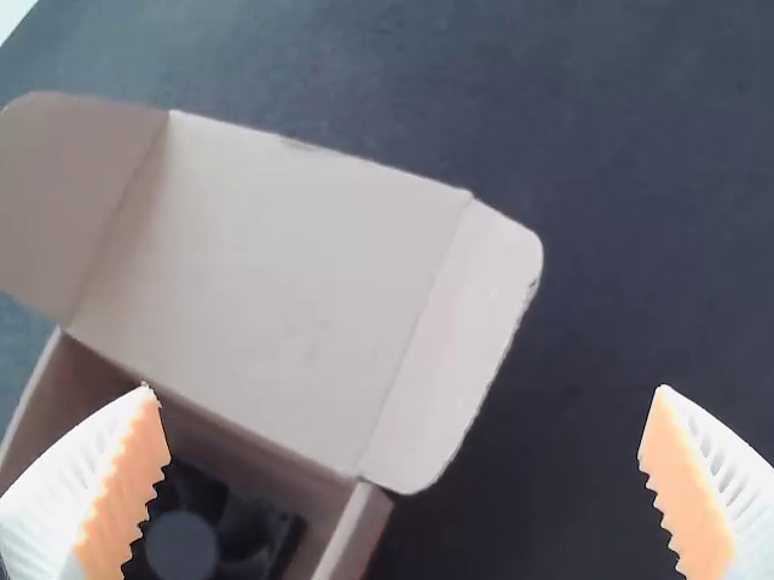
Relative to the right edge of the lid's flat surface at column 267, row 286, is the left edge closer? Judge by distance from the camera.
Nope.
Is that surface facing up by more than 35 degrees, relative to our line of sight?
Nope.
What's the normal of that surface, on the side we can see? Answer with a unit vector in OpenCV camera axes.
[-0.18, -0.27, -0.95]
